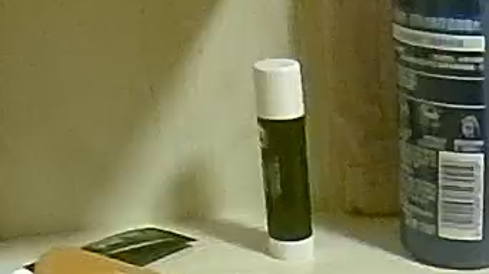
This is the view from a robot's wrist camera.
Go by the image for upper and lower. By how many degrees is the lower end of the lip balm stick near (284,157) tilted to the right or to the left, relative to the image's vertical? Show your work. Ends: lower (289,257); upper (277,58)
Result: Right by 3 degrees.
